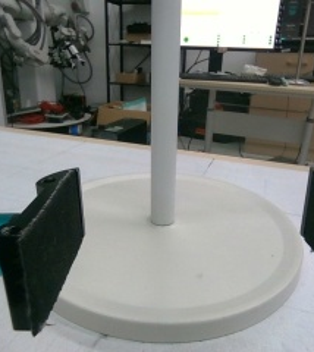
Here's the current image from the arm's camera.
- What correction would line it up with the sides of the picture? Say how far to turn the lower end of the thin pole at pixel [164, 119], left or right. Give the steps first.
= Ends: lower [163, 225]; upper [166, 0]
Result: Turn it 1° right
